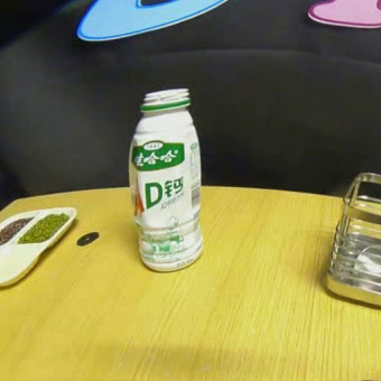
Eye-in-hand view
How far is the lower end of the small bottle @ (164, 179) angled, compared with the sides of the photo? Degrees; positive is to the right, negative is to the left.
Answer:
2
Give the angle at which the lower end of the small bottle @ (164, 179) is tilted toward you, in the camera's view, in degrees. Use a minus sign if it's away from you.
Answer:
-16
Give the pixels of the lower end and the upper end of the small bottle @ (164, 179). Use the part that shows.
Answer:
(174, 269) and (166, 90)
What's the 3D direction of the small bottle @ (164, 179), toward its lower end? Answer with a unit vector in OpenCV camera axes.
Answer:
(0.08, 0.95, 0.29)
